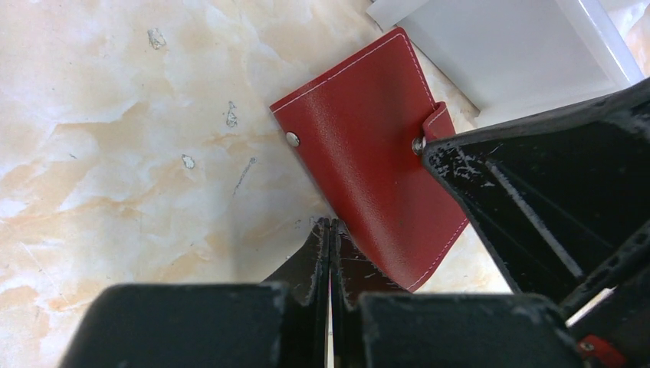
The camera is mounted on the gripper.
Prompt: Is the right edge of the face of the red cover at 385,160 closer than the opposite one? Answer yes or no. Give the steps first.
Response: Normal (right, down, forward): [0.37, 0.04, -0.93]
Result: no

